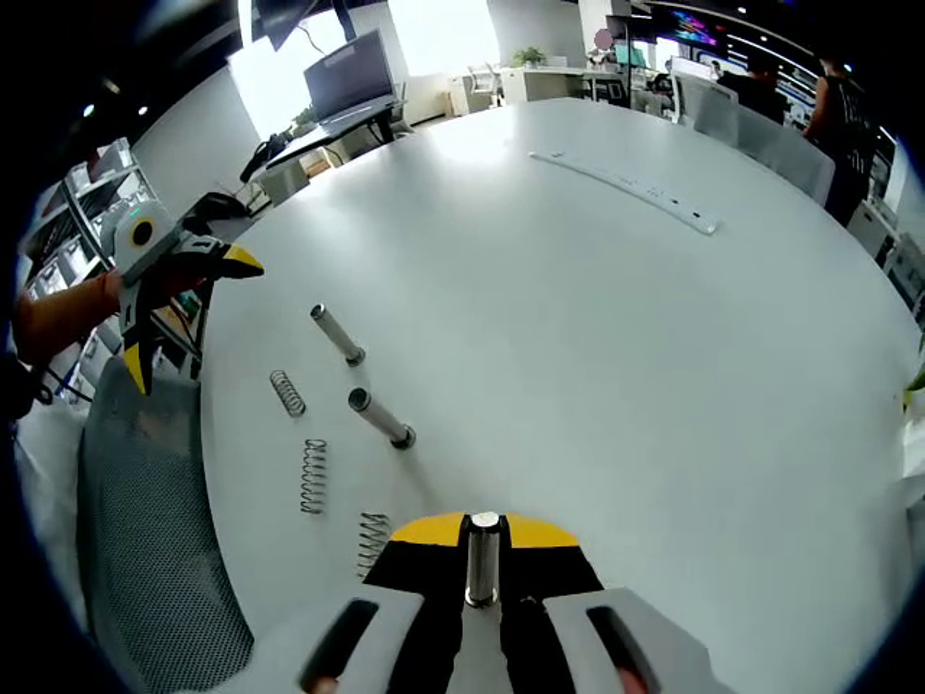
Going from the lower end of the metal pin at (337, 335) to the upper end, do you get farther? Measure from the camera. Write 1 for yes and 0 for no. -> 0
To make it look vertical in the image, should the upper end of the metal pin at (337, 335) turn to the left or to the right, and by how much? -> Turn it to the right by 40°
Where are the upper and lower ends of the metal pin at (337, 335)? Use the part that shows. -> (314, 307) and (360, 363)
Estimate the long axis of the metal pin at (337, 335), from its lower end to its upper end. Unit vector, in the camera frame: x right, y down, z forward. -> x=-0.21, y=-0.57, z=-0.79
